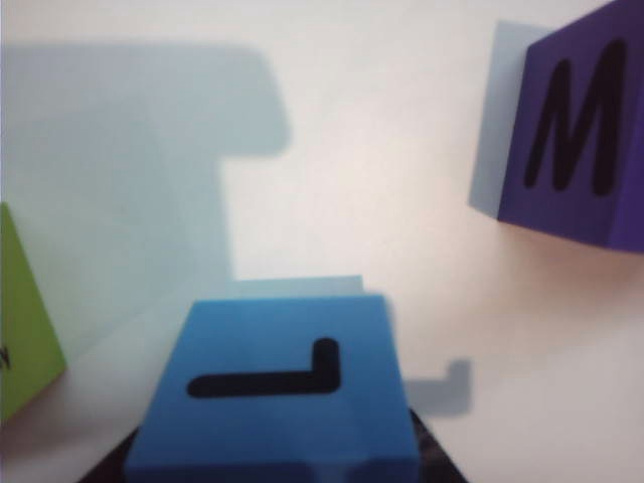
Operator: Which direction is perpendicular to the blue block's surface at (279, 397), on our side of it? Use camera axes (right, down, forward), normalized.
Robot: (-0.02, -0.91, -0.42)
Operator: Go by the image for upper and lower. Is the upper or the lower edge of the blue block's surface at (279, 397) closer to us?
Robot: Lower.
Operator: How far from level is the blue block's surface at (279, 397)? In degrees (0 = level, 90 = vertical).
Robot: 75°.
